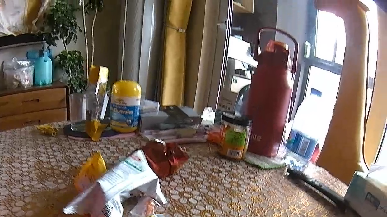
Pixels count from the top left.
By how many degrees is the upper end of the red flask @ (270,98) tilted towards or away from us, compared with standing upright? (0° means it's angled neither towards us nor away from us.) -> 4 degrees away
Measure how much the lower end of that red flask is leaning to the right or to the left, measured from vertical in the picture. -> 7 degrees left
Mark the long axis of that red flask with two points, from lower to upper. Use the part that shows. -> (260,155) and (274,40)
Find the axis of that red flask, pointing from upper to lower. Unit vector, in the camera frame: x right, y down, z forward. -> (-0.11, 0.99, 0.08)
